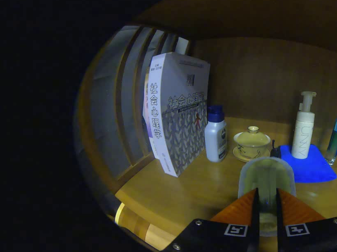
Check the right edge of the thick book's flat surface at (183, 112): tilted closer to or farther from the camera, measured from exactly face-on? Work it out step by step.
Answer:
Normal (right, down, forward): x=0.74, y=0.10, z=-0.67
Result: Farther from the camera.
